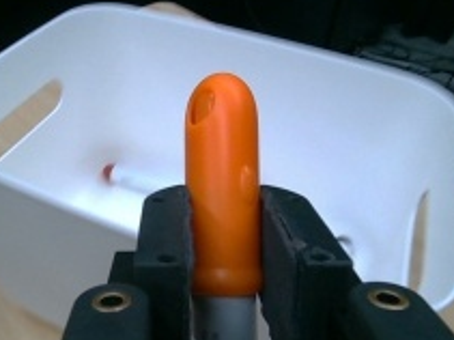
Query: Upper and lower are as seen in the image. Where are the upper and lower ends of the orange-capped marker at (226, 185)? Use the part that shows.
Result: (224, 73) and (227, 296)
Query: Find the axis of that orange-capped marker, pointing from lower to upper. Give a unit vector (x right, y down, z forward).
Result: [-0.02, -0.98, 0.19]
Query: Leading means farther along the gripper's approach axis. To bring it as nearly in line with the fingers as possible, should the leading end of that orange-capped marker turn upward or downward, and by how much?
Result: Turn it 65 degrees down.
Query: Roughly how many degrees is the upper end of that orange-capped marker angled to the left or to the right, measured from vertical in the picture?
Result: 1 degree left.
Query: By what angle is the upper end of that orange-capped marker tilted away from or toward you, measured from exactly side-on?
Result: 9 degrees away.
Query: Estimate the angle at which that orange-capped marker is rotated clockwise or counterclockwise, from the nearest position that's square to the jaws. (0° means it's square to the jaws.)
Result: 0 degrees.
